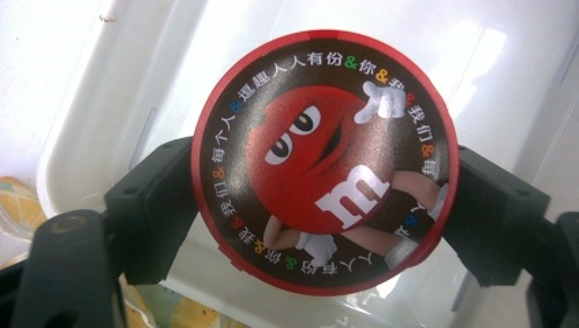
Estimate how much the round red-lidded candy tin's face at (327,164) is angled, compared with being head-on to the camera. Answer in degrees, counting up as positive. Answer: -3
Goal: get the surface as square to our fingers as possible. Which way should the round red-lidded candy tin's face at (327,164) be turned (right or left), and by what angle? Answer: turn it 4 degrees right
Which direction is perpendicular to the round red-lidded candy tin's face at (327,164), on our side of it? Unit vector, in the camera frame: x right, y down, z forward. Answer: [-0.07, 0.04, -1.00]
